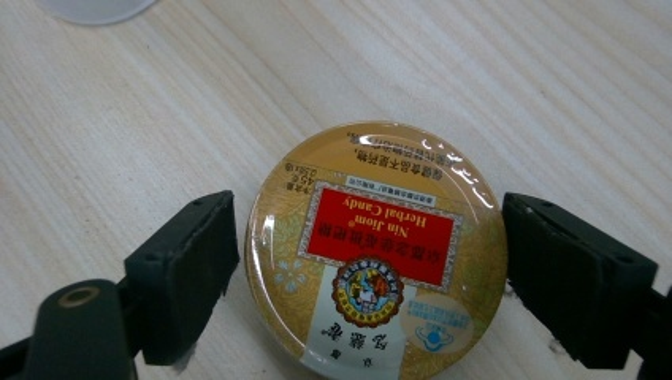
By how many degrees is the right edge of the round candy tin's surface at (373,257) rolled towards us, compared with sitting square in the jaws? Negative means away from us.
0
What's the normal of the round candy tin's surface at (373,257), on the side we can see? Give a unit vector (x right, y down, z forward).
(0.00, -0.15, -0.99)
